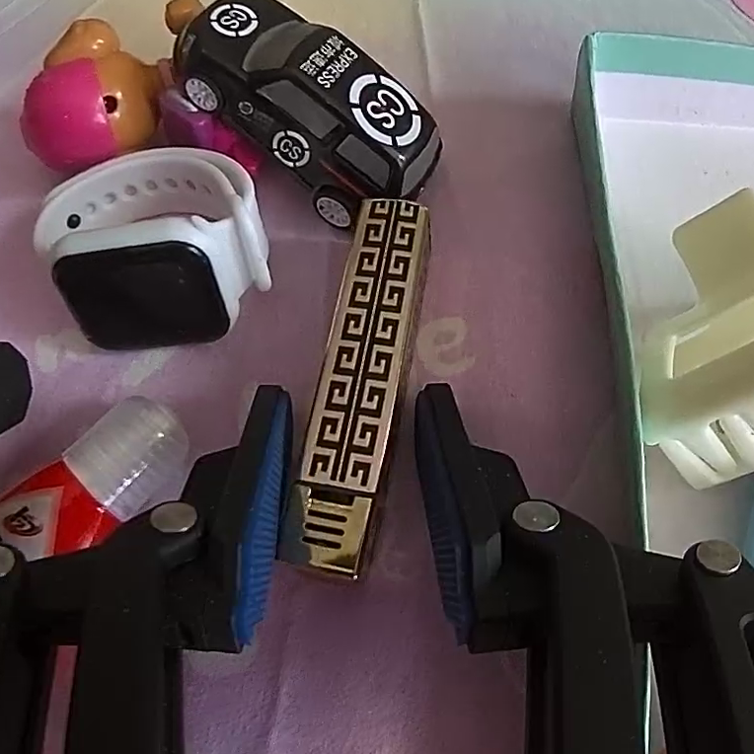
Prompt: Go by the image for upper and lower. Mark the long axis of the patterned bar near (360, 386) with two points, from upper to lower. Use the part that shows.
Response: (401, 199) and (317, 572)

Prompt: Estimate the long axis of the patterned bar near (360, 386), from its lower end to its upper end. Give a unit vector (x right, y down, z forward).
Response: [0.20, -0.94, 0.27]

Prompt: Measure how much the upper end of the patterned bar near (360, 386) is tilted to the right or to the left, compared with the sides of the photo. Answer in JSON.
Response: {"direction": "right", "degrees": 13}

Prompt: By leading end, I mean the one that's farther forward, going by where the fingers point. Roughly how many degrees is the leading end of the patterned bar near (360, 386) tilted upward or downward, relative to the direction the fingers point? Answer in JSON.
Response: {"direction": "up", "degrees": 48}

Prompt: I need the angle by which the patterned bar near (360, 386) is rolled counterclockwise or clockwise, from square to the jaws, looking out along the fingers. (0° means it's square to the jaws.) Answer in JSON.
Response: {"direction": "CW", "degrees": 17}

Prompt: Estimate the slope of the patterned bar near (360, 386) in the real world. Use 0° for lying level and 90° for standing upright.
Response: 7°.

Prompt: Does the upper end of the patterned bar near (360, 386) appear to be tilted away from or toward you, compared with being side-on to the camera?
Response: Away.

